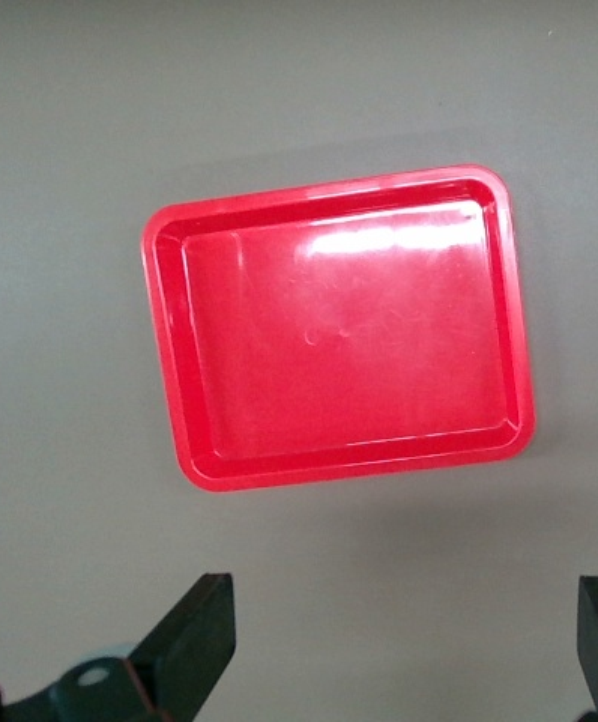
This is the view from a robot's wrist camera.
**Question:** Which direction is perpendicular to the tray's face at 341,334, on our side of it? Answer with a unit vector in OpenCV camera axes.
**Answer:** [-0.26, 0.10, -0.96]

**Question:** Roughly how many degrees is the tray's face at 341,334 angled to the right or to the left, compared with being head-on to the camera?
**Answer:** To the left by 11°

